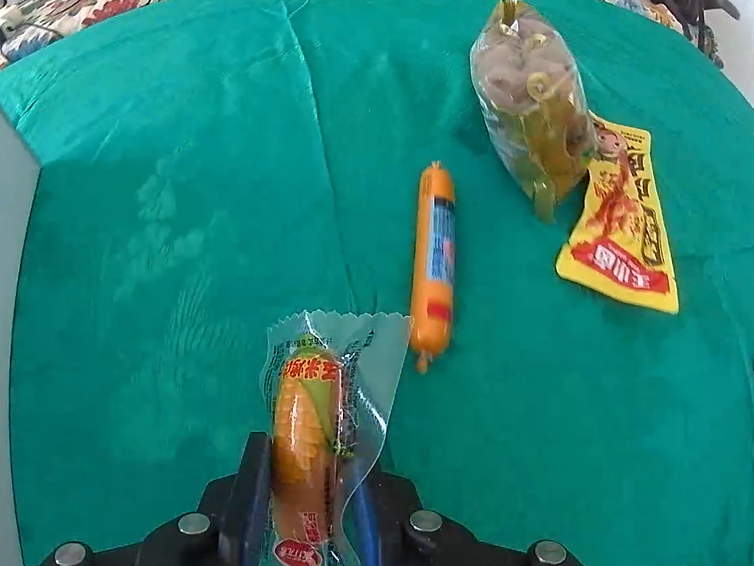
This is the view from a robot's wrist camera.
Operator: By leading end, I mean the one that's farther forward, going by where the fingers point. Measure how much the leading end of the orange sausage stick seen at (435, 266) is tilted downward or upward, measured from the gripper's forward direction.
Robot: 56 degrees up
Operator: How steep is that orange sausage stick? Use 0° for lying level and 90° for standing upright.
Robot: 0 degrees
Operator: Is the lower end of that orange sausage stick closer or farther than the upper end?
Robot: closer
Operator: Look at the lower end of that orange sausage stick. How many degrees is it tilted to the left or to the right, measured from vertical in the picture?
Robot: 2 degrees left
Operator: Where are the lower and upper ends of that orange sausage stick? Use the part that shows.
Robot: (429, 371) and (435, 162)
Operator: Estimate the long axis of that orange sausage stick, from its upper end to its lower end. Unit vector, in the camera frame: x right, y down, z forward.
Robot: [-0.10, 0.88, -0.47]
